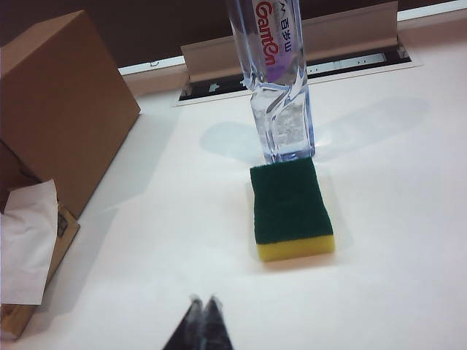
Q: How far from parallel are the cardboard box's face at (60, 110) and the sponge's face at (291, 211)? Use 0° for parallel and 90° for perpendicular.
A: 88 degrees.
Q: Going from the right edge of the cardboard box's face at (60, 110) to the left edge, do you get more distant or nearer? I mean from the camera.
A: Nearer.
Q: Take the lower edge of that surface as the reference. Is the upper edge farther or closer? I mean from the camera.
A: Farther.
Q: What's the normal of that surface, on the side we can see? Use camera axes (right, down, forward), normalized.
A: x=0.95, y=-0.07, z=-0.30
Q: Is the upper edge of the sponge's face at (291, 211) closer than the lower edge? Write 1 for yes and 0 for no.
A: 0
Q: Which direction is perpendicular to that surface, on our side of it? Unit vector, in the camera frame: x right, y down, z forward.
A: x=-0.24, y=-0.69, z=-0.69
